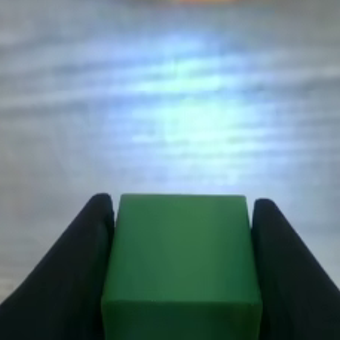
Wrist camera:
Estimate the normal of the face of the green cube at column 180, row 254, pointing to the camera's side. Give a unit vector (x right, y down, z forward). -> (-0.01, -0.76, -0.65)
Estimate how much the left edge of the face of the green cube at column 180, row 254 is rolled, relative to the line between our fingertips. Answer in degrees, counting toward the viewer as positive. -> -1
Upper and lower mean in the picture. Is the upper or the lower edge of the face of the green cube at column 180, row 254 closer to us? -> the lower edge
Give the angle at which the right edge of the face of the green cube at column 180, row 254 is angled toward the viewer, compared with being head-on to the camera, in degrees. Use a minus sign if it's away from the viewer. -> 0
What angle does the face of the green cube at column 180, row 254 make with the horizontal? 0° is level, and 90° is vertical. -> 75°
